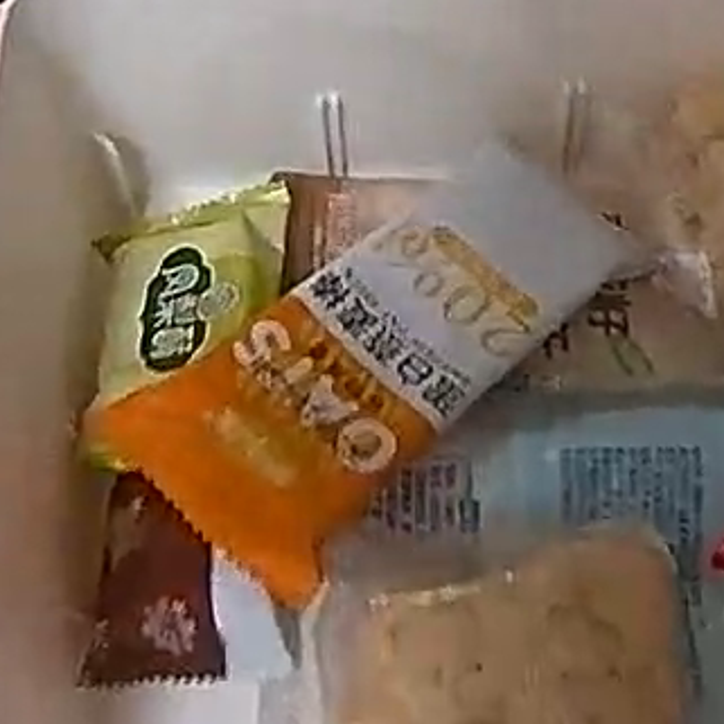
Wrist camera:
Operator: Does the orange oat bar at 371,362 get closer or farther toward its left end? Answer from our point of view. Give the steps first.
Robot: Ends: left 158,540; right 581,180
Axis, right to left (right, down, forward): [-0.66, 0.57, -0.49]
Result: Closer
